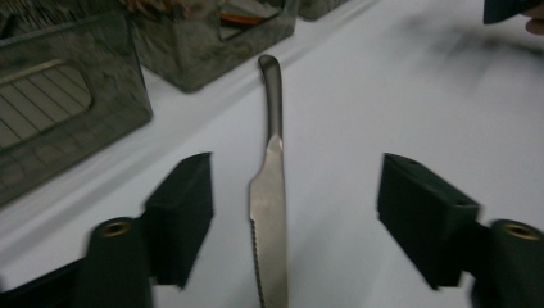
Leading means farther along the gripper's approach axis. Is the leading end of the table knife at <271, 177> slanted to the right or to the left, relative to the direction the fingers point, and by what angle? 2° right
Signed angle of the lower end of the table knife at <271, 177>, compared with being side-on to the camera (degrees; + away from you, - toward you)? -42
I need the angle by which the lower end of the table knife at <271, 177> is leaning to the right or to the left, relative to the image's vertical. 2° left
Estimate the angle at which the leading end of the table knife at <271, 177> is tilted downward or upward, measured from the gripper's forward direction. 34° up
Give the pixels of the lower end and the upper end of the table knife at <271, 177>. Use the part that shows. <267, 307> and <276, 55>
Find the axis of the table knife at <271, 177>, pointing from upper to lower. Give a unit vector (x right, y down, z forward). x=-0.03, y=0.78, z=-0.63
